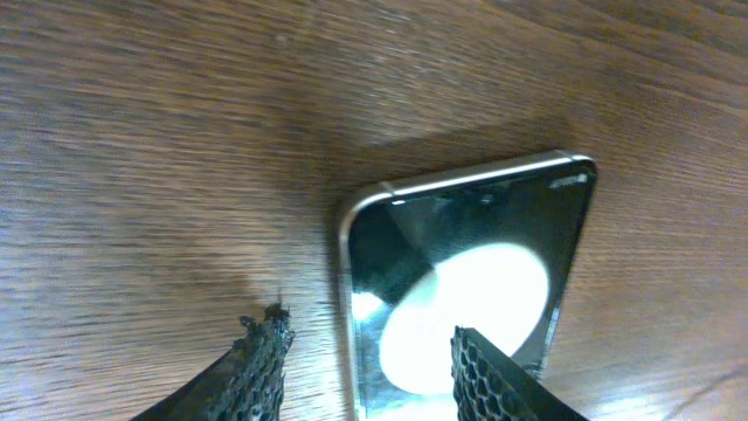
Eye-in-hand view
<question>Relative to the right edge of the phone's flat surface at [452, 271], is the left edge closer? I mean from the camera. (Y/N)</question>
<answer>Y</answer>
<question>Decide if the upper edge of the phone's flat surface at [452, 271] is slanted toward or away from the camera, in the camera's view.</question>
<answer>Toward.</answer>
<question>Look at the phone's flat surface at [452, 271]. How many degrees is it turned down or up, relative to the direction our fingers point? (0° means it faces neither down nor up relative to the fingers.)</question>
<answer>Down by 2 deg.</answer>
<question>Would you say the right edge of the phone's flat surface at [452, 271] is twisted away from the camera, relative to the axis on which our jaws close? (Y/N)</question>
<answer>Y</answer>
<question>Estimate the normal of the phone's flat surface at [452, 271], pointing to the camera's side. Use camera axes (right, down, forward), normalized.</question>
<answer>x=0.33, y=0.45, z=-0.83</answer>
